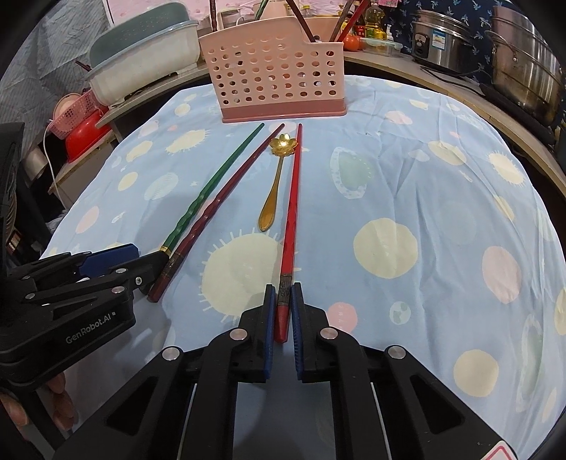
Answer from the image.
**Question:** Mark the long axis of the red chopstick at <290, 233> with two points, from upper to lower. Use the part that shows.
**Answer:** <300, 123> and <279, 342>

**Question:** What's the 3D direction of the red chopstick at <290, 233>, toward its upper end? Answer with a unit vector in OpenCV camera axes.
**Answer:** (0.10, -0.79, 0.60)

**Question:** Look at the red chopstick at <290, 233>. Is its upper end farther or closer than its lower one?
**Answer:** farther

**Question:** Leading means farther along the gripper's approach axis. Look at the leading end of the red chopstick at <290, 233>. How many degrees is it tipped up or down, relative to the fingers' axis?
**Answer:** 40 deg up

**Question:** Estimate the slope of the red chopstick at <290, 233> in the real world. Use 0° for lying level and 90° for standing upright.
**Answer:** 1 deg

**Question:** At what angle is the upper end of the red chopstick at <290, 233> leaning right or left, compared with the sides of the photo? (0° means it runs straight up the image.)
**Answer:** 5 deg right

